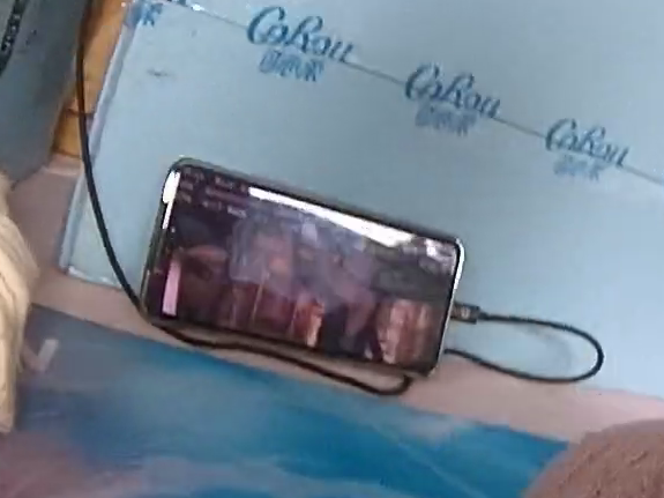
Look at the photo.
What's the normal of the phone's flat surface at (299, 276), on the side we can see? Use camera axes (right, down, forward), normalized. (0.25, 0.02, -0.97)
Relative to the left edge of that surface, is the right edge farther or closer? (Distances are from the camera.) farther
